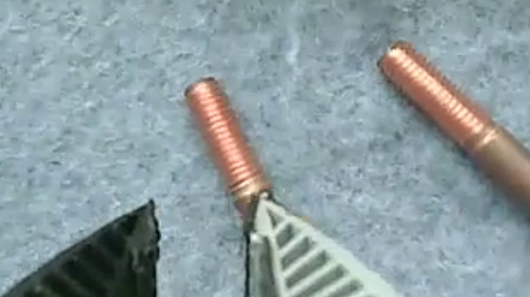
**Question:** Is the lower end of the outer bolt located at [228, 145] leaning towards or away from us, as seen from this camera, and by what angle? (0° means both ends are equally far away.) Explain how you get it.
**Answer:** Ends: lower [260, 209]; upper [197, 81]
Axis, upper to lower (right, down, forward): x=0.45, y=0.89, z=-0.11
Result: 8 deg towards

